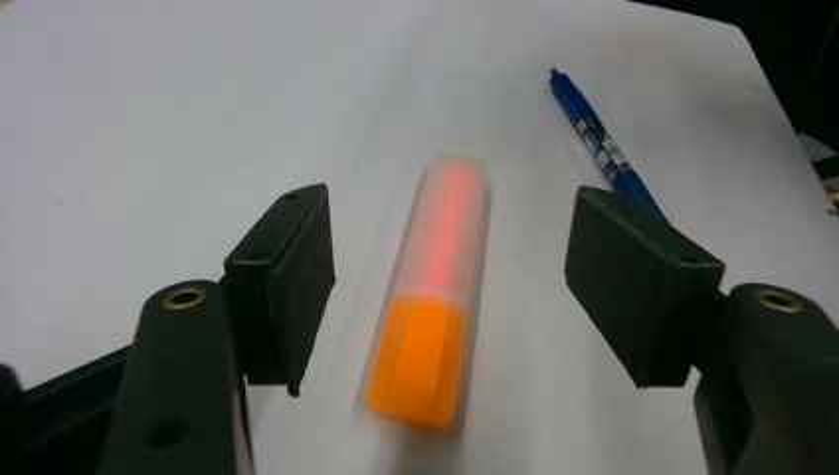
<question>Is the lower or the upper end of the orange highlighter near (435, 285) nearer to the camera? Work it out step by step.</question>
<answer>Ends: upper (460, 156); lower (407, 422)
Axis, lower to upper (right, down, forward): [0.18, -0.74, 0.64]
Result: The lower end</answer>
